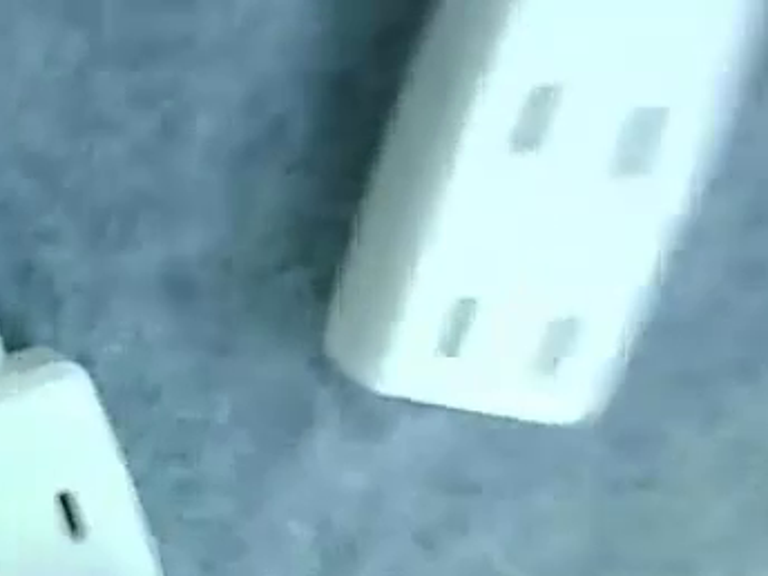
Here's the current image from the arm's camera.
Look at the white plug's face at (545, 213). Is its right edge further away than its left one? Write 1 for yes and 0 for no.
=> 1
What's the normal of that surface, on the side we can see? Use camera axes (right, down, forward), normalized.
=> (0.31, 0.17, -0.94)
